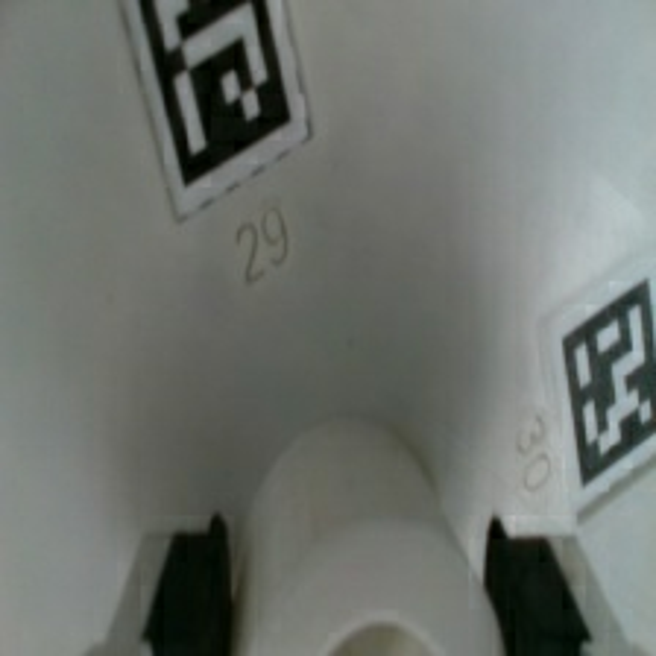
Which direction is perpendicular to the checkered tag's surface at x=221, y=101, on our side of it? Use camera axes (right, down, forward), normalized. x=0.15, y=0.18, z=-0.97
